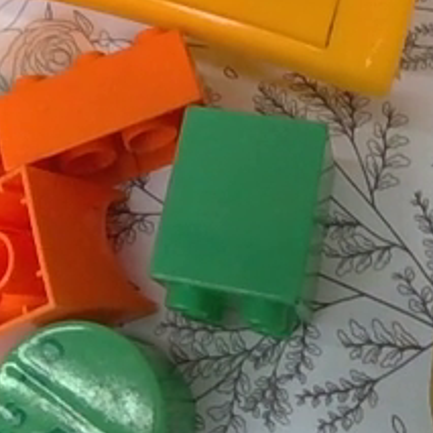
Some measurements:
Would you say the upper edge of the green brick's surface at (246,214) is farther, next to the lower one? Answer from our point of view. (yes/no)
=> Yes.
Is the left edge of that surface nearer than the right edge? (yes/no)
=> No.
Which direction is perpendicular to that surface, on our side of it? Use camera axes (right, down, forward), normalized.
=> (-0.18, -0.24, -0.95)
